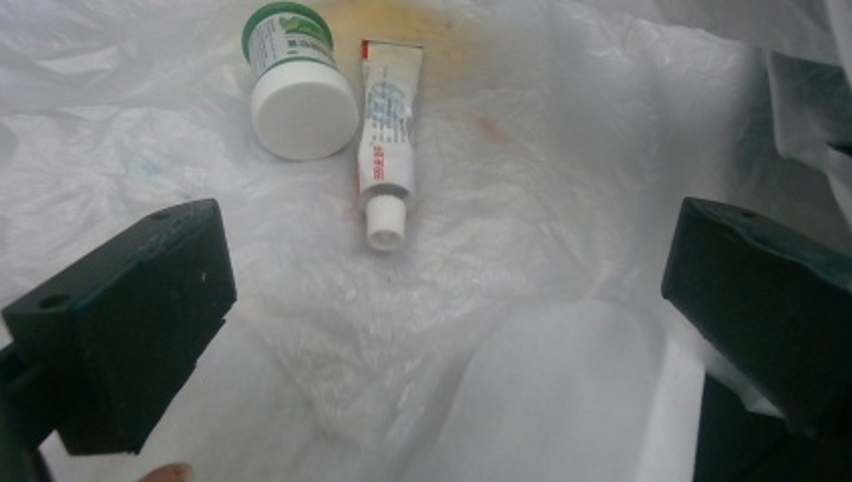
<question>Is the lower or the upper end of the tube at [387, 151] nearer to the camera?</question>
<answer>lower</answer>
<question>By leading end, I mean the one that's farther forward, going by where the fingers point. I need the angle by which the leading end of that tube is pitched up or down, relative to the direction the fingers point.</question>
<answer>up by 36°</answer>
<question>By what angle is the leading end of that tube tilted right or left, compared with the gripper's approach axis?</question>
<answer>left by 2°</answer>
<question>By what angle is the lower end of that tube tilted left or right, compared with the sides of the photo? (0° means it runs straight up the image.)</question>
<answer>left by 3°</answer>
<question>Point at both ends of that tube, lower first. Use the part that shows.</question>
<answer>[383, 250] and [392, 43]</answer>
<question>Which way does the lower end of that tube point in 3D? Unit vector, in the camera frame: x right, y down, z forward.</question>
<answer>[0.02, 0.80, -0.60]</answer>
